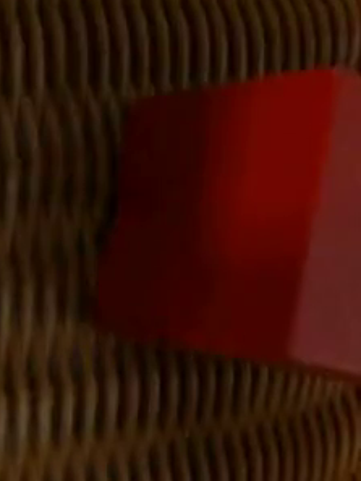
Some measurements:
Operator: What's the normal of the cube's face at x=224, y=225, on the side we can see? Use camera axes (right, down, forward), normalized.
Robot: x=-0.66, y=-0.19, z=-0.73
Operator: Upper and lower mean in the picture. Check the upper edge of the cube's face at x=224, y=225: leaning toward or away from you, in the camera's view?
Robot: Away from me
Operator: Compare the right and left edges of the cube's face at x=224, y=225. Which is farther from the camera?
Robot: The left edge
